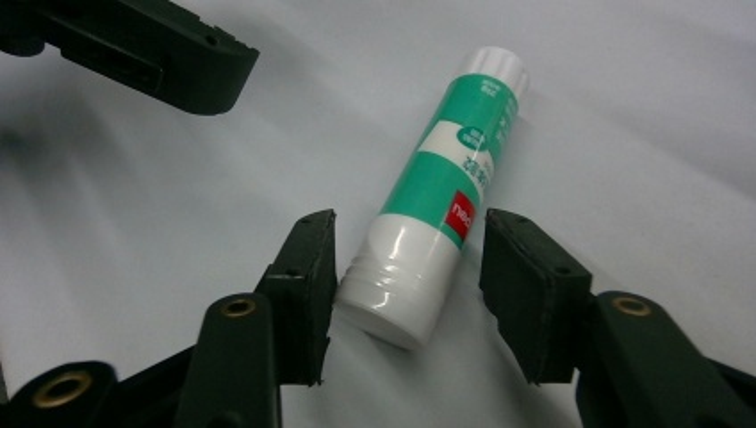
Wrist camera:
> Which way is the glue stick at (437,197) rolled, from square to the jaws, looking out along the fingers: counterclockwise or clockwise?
CW.
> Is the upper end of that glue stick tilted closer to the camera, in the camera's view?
Nope.
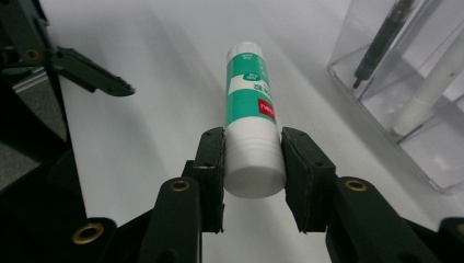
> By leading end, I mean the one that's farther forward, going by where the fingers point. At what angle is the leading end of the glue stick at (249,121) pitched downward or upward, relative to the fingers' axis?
34° up.
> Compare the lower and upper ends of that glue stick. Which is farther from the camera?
Upper.
